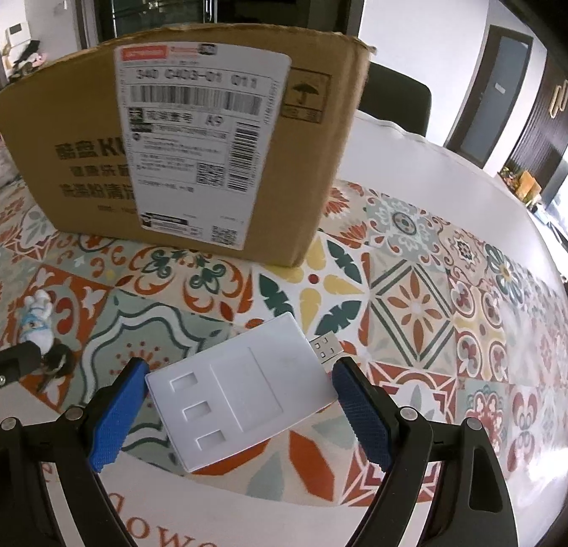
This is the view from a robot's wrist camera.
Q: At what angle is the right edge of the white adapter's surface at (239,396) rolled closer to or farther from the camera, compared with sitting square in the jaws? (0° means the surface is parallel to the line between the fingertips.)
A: 0°
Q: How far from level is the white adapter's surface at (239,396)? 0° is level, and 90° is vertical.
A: 3°
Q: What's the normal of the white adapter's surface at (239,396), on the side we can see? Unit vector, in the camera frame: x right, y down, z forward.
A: x=0.16, y=-0.52, z=-0.84
